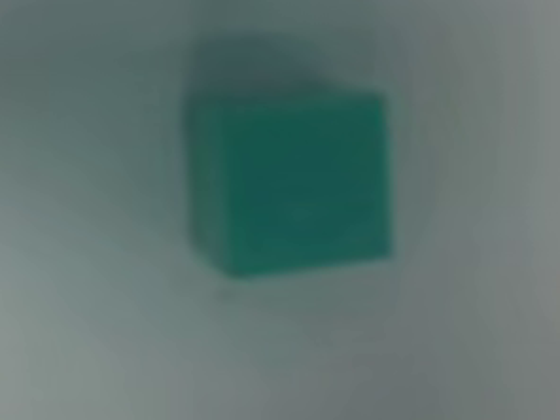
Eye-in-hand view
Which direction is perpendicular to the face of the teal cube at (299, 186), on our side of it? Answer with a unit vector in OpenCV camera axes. x=0.25, y=0.07, z=-0.97
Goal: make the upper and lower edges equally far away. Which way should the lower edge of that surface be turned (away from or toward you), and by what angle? Turn it 3° toward me.
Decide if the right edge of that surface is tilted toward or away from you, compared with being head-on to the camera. Away from me.
